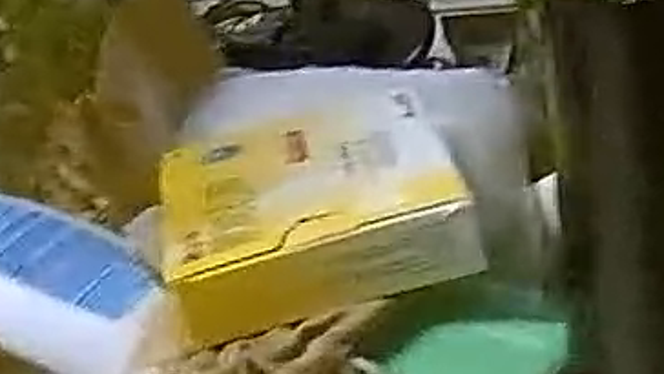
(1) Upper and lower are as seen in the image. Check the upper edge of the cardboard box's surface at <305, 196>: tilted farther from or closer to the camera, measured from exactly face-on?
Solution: Farther from the camera.
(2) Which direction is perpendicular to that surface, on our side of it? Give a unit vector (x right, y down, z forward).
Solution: (-0.24, -0.87, -0.43)
